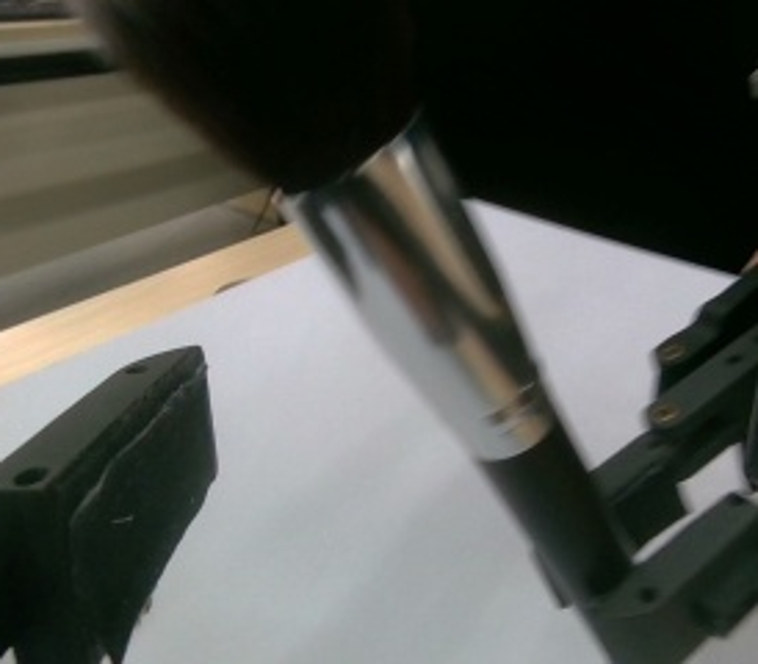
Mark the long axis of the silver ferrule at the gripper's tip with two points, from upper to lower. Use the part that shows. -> (355, 152) and (521, 450)
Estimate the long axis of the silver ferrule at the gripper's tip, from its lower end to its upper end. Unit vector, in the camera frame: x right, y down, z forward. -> (-0.47, -0.73, -0.49)
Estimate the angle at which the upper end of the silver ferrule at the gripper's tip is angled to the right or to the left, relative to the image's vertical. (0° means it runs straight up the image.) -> left by 29°
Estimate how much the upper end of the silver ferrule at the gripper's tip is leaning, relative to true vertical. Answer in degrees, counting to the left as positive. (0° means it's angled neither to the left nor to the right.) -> 27
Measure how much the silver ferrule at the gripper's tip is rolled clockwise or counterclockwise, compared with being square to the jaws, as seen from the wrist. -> CCW by 27°
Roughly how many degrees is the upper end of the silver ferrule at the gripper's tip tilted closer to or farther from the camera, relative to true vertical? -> closer by 5°
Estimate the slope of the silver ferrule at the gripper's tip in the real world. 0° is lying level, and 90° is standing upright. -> 62°
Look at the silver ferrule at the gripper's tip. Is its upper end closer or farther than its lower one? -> closer
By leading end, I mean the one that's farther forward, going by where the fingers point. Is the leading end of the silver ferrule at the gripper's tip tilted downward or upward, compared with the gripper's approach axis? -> down
